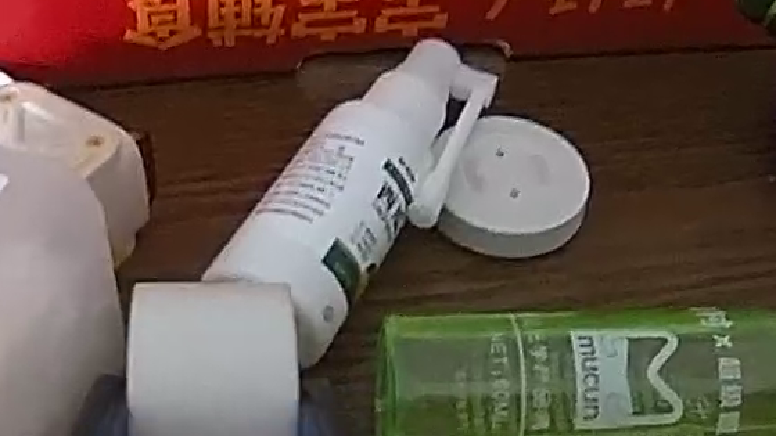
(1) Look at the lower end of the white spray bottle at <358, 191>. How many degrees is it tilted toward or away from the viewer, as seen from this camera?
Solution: 46 degrees toward the viewer
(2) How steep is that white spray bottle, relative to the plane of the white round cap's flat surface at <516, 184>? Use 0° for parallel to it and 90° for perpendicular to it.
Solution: 5 degrees
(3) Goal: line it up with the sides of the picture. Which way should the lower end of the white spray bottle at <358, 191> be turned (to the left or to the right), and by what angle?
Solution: turn it 39 degrees to the right
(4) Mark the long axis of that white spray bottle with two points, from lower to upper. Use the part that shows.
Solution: <249, 323> and <464, 56>
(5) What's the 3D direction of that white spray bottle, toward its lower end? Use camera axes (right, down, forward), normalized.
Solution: (-0.43, 0.57, -0.70)
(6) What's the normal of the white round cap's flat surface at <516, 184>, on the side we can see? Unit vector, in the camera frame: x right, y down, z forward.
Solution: (0.09, -0.67, -0.73)
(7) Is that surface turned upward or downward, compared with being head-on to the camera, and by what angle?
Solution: 45 degrees upward
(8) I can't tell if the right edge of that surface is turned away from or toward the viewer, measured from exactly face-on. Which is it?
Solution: away from the viewer
